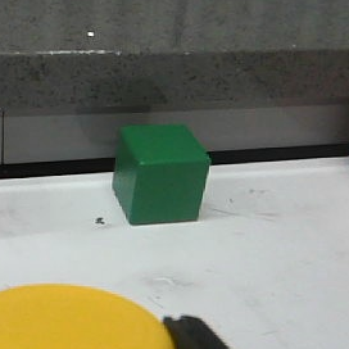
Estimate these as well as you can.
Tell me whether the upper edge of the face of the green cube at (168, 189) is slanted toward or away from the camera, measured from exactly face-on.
toward
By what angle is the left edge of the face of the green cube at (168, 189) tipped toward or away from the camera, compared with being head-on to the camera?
toward by 20 deg
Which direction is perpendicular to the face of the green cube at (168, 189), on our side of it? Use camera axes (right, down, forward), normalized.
[0.30, 0.50, -0.81]
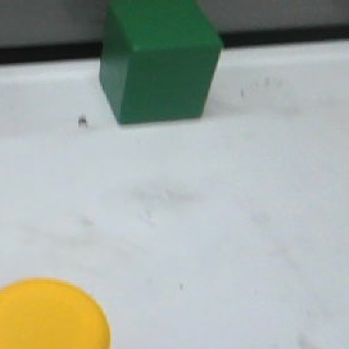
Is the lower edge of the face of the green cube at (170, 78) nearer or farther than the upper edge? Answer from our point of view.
farther
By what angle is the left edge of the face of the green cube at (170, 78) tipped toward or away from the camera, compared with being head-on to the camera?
toward by 21 deg
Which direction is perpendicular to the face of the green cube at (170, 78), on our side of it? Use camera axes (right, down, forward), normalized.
[0.29, 0.67, -0.68]
